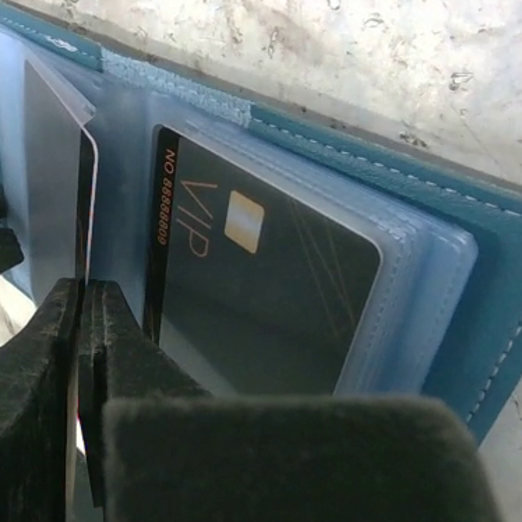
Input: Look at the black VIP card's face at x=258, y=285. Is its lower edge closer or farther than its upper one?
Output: farther
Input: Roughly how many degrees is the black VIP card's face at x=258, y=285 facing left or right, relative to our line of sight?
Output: 40 degrees left
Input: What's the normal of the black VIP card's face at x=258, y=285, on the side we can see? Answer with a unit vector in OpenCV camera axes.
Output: [-0.59, 0.35, -0.73]
